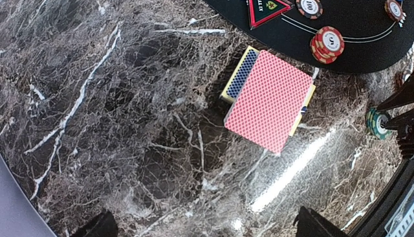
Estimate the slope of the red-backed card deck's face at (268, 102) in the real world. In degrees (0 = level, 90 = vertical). 0 degrees.
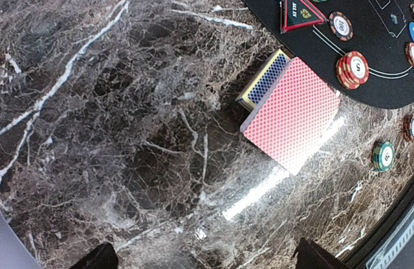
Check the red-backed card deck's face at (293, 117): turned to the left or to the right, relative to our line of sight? To the right.
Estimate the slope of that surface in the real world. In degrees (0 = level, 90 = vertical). 0 degrees.
